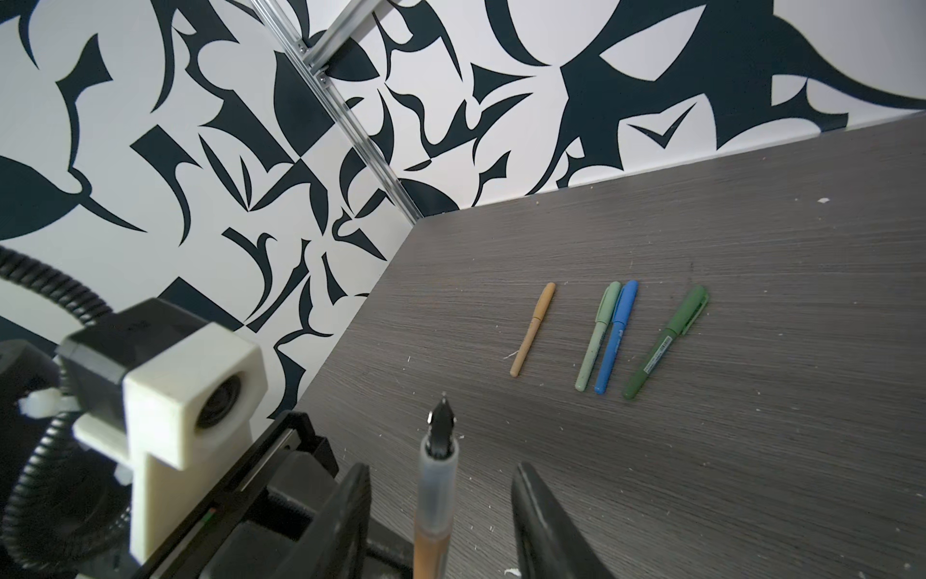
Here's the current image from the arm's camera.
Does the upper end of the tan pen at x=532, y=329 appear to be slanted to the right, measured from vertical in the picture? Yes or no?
yes
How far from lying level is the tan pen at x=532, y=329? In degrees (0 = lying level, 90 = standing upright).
2 deg
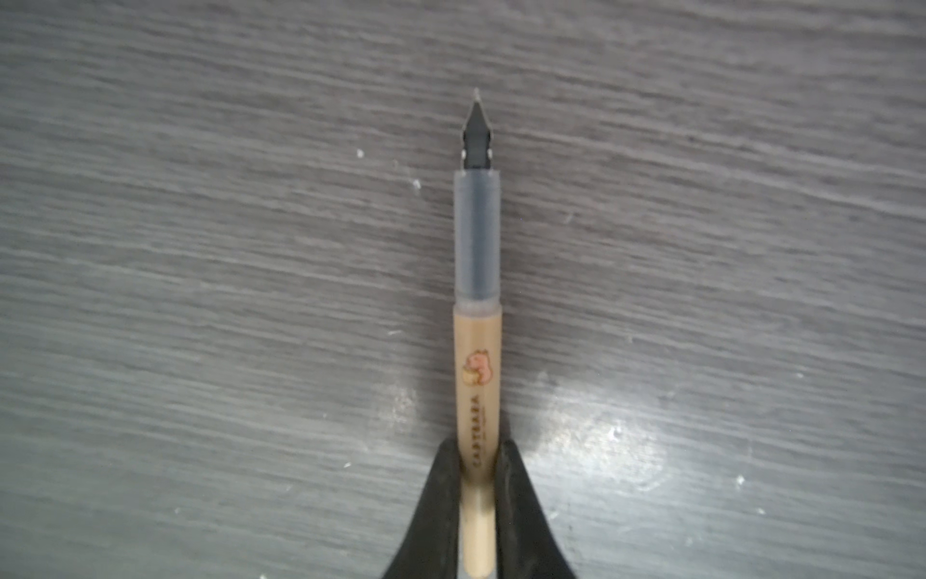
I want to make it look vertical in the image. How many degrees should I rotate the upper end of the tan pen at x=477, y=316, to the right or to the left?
0 deg
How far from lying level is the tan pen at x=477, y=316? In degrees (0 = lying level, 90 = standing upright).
2 deg
